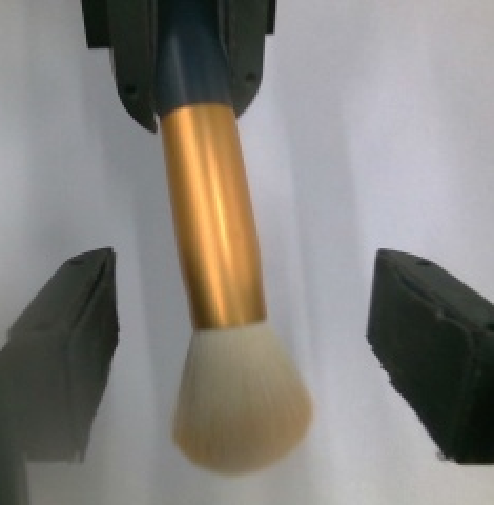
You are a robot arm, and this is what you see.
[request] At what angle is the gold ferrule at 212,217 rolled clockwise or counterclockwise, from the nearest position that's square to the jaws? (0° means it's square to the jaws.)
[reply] CCW by 10°
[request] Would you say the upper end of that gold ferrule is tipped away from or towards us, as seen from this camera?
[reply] away
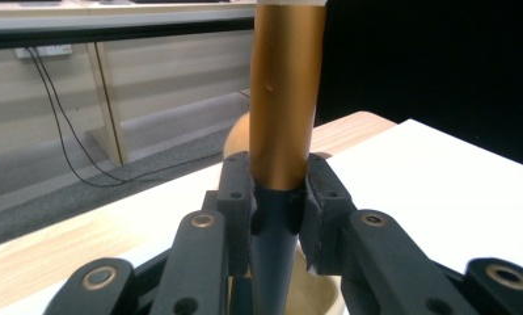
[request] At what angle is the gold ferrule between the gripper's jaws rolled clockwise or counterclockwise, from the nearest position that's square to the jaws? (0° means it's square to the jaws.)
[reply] CW by 1°
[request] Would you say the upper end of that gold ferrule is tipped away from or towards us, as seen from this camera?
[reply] towards
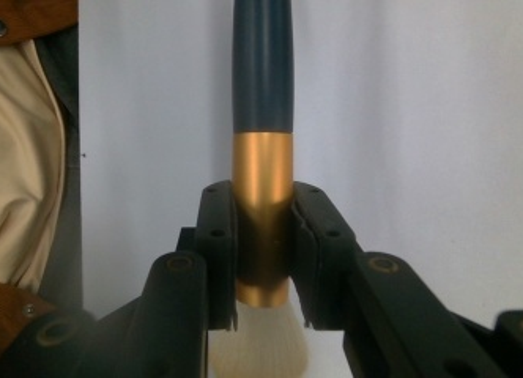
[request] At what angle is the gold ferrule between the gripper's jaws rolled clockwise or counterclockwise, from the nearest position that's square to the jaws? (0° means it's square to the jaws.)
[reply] CW by 1°
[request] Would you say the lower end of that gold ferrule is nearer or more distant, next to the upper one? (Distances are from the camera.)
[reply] more distant
